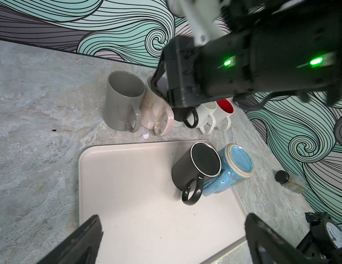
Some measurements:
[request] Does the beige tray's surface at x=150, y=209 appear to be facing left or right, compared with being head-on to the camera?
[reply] right
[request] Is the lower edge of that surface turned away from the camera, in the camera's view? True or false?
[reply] false
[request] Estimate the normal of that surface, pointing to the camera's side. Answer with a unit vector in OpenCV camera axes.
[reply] (0.40, -0.58, -0.71)
